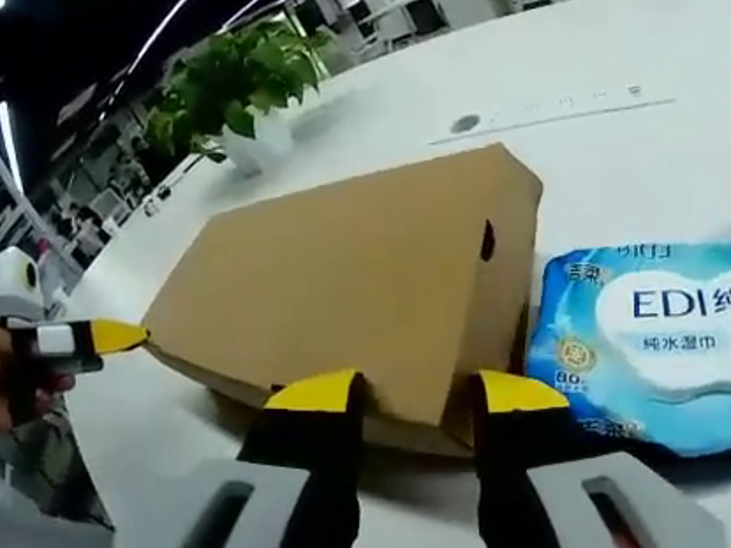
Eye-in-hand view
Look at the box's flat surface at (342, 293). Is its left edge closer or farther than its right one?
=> Farther
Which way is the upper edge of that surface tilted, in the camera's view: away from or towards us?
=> Away
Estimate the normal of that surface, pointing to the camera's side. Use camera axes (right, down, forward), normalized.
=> [-0.53, -0.57, -0.63]
